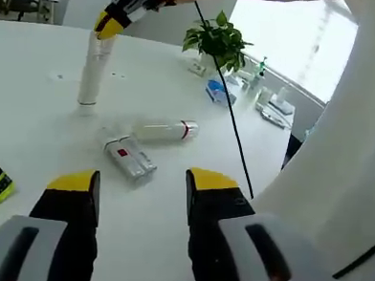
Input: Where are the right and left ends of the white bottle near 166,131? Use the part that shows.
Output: 198,129 and 133,131
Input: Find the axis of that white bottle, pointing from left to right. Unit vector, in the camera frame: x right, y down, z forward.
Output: x=0.78, y=-0.05, z=0.62
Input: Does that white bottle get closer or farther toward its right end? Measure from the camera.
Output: farther
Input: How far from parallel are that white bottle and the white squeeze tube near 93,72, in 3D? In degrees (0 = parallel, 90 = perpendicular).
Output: 89 degrees
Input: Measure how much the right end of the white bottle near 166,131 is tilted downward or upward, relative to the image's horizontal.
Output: 2 degrees upward
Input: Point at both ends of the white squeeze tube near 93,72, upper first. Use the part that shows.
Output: 102,33 and 85,112
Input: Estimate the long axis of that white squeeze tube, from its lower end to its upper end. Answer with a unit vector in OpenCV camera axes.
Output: x=0.39, y=-0.75, z=-0.54
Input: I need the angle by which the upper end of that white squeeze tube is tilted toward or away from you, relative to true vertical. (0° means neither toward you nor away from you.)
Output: 0 degrees
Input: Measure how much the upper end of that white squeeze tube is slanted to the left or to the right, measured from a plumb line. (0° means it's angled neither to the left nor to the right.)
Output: 3 degrees to the left
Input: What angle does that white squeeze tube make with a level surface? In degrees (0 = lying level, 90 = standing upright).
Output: 87 degrees
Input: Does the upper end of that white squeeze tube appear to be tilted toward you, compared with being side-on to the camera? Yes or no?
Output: yes
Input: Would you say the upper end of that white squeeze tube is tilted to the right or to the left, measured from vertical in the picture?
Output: to the right
